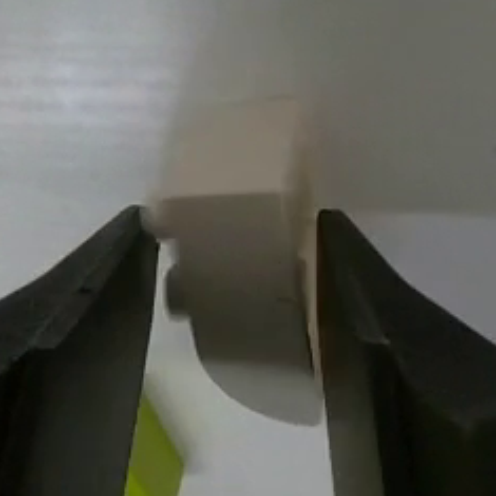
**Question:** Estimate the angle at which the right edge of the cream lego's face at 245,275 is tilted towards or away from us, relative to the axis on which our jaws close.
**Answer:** 12° towards

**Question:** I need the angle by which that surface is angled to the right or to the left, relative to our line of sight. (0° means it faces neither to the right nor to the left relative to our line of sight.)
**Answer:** 17° left

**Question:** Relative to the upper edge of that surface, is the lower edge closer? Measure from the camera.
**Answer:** no

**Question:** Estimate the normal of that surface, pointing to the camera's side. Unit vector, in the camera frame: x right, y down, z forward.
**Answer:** x=-0.23, y=0.56, z=-0.80

